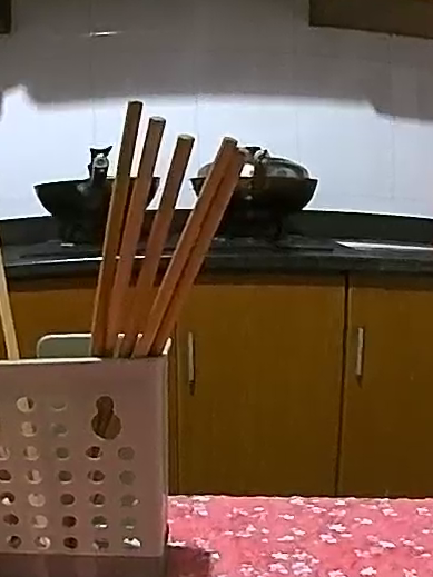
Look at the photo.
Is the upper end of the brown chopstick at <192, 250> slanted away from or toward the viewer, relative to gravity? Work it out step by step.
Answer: Ends: upper <239, 141>; lower <146, 360>
Axis, lower to upper (right, down, forward): [0.37, -0.83, -0.40]
Up: [0.01, -1.00, -0.10]
Result: Toward
